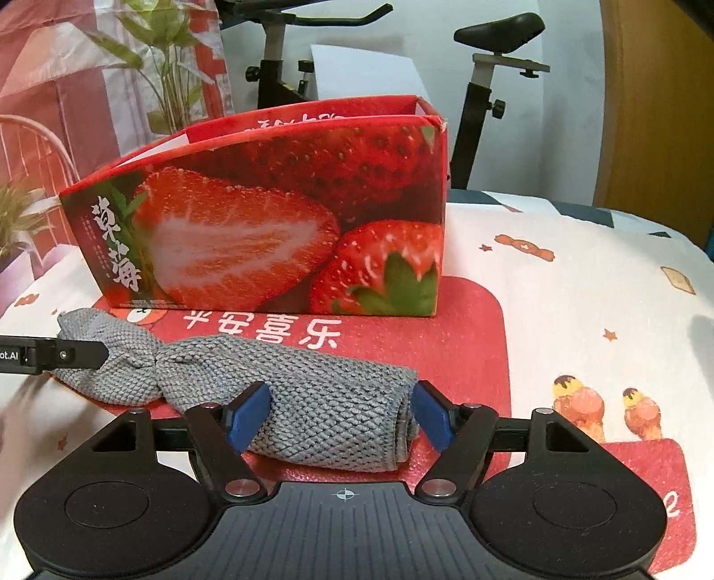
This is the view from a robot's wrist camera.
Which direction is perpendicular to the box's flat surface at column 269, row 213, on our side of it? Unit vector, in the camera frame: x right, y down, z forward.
[-0.13, 0.59, -0.79]
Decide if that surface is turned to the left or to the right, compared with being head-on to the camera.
left
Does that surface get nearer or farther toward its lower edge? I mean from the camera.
farther
